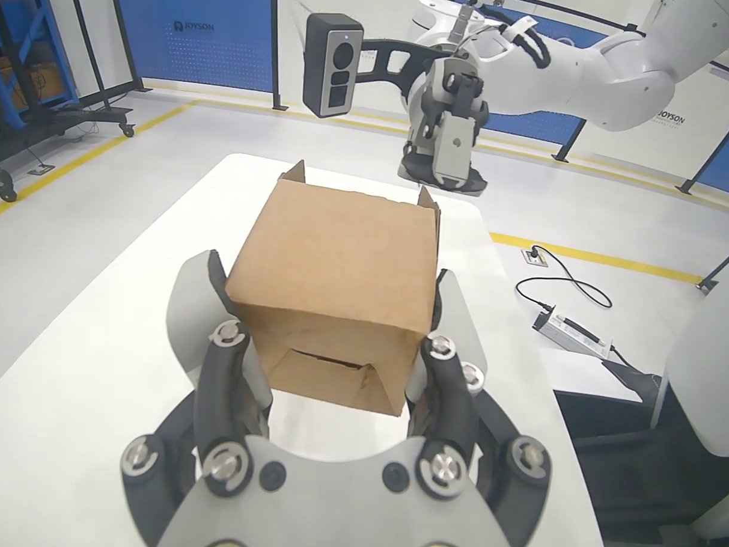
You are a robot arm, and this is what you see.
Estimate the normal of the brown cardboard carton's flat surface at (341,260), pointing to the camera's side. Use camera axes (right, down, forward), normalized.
(0.16, -0.59, -0.79)
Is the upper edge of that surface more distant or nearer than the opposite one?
more distant
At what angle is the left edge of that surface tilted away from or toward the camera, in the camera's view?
7 deg toward
